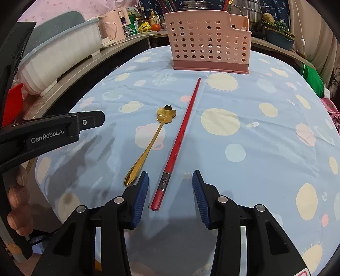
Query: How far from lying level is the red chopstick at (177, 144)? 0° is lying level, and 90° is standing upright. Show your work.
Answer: Ends: upper (199, 77); lower (153, 210)
Axis, lower to upper (right, down, forward): (0.31, -0.77, 0.57)
Up: (-0.16, -0.61, -0.78)
Result: 1 degree
